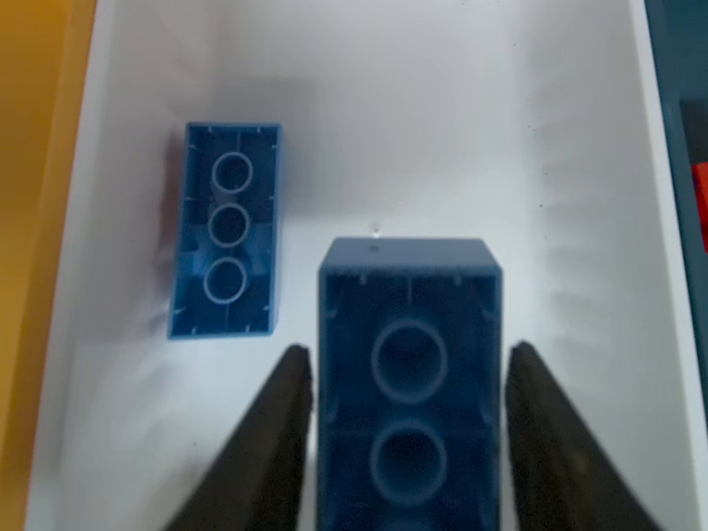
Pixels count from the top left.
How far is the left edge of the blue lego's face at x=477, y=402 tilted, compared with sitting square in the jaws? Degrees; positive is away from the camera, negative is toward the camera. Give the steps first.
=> Normal (right, down, forward): [-0.10, 0.15, -0.98]
Line between the fingertips: [1.00, 0.01, -0.09]
Result: 0
